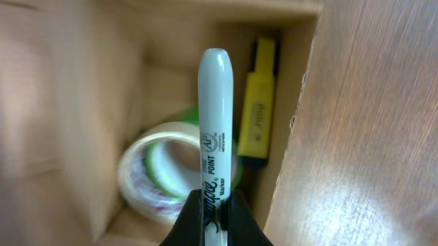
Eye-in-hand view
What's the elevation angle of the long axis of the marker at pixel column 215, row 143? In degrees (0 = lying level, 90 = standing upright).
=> 8°
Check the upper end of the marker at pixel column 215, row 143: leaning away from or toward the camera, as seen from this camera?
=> toward the camera
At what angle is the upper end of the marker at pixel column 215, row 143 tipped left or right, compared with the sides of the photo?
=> right by 1°
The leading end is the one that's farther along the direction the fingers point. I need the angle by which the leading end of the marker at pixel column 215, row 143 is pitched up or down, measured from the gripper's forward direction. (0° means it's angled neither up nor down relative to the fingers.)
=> up by 75°
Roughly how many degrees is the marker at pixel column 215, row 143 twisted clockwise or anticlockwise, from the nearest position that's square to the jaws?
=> 0°
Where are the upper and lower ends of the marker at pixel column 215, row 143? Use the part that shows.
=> column 216, row 48 and column 214, row 245
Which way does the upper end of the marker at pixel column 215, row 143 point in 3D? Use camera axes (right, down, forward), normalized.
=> x=0.01, y=-0.98, z=-0.19
